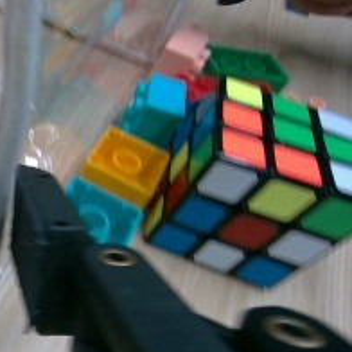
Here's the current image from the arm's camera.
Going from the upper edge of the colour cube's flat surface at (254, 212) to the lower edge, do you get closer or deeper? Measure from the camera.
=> deeper
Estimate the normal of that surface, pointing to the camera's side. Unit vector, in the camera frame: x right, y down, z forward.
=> x=-0.03, y=0.63, z=-0.77
